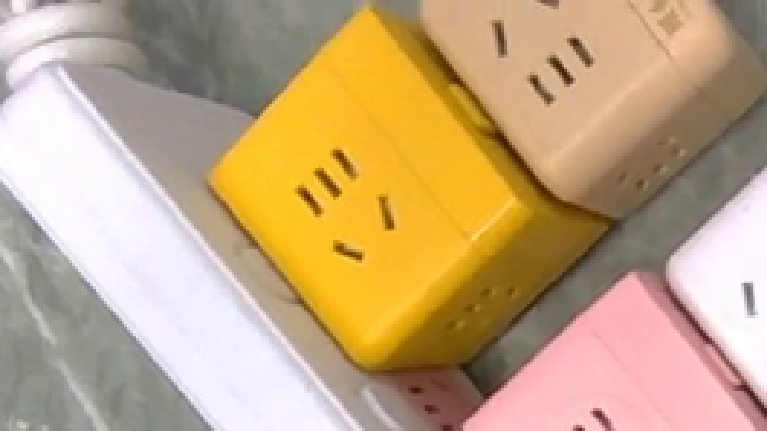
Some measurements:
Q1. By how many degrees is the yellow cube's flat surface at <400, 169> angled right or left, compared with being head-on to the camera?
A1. Left by 26 degrees

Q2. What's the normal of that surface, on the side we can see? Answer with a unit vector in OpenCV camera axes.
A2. [-0.44, -0.08, -0.89]

